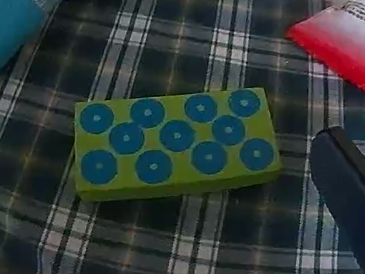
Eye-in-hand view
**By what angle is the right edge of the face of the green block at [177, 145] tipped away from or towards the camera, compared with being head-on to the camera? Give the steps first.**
Normal (right, down, forward): (0.06, -0.33, -0.94)
Result: away by 3°

